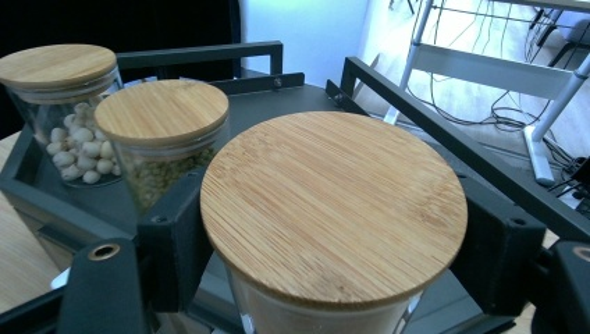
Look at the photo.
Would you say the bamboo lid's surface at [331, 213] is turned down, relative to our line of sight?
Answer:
no
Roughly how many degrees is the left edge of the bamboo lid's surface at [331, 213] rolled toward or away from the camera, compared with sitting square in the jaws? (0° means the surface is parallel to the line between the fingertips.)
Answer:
away by 2°
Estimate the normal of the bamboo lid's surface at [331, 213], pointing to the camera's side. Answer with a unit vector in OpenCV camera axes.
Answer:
(-0.02, -0.73, -0.68)
